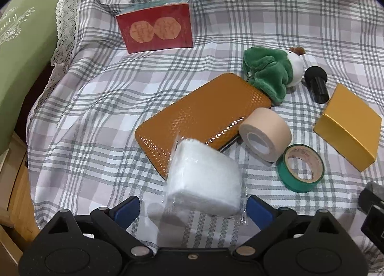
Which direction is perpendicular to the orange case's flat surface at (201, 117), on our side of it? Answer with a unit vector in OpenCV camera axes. (-0.12, -0.52, -0.85)
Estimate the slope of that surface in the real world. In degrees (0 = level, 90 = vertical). 3 degrees.
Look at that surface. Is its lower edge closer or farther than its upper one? Closer.
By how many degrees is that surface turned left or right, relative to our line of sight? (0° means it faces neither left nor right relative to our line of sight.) Left by 5 degrees.
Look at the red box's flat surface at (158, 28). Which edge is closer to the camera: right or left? The right edge.
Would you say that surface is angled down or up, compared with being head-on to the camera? Down.
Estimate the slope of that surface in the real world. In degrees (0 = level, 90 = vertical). 90 degrees.
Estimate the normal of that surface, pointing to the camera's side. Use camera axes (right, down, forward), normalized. (-0.10, 0.83, -0.54)
